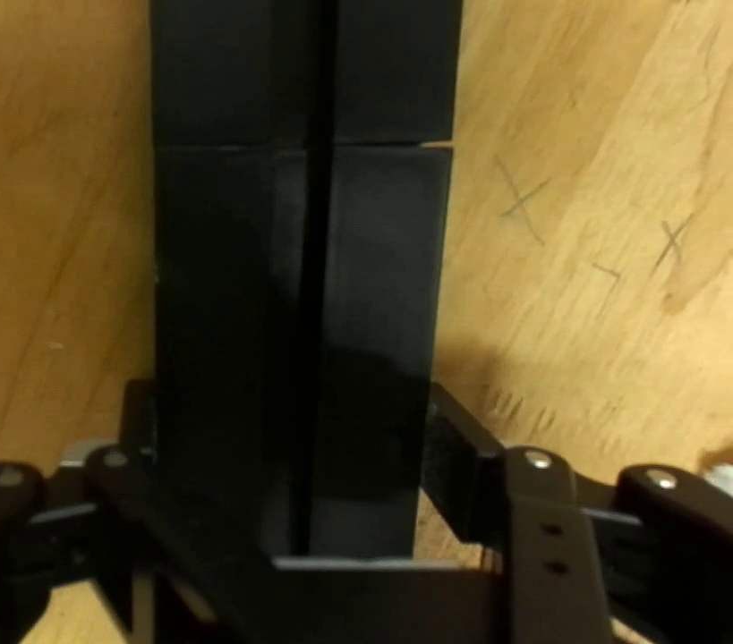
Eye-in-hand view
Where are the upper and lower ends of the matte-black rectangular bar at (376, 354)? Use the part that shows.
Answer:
(393, 147) and (360, 563)
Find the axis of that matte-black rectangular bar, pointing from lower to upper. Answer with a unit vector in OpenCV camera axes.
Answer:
(0.07, -0.98, -0.21)
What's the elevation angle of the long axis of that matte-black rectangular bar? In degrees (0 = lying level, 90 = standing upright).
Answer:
0°
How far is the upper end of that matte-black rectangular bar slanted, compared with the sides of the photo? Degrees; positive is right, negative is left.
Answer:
5
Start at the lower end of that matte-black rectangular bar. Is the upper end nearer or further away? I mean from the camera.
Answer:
nearer
